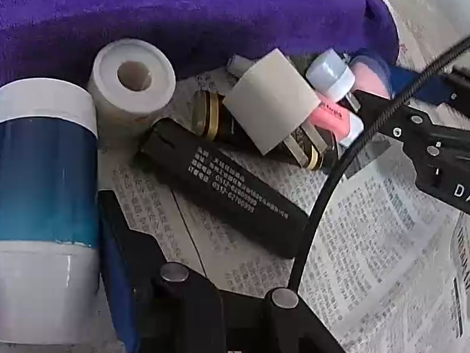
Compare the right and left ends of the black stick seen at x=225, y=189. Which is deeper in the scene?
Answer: right
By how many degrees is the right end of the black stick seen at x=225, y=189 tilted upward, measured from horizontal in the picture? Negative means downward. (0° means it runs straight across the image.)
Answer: -35
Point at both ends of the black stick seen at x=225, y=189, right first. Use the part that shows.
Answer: x=303, y=244 and x=145, y=134
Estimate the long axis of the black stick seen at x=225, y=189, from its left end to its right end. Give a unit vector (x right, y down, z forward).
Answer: x=0.78, y=0.53, z=0.32
